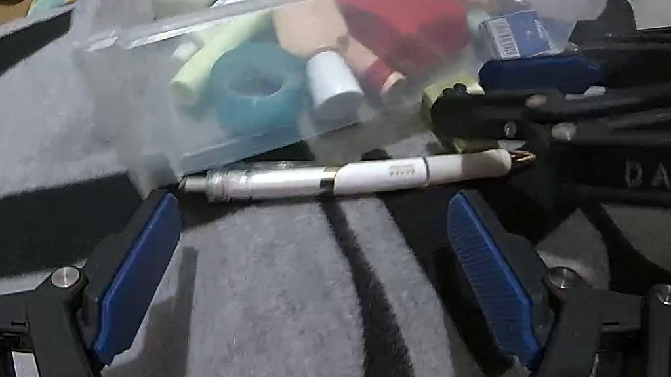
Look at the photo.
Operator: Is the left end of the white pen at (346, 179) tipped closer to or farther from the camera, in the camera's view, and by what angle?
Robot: 9° closer
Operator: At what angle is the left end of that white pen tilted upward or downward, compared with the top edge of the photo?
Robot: 4° down
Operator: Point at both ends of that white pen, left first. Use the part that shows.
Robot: (179, 186) and (512, 161)
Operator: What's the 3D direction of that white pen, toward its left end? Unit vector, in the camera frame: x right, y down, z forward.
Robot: [-0.99, 0.07, -0.10]
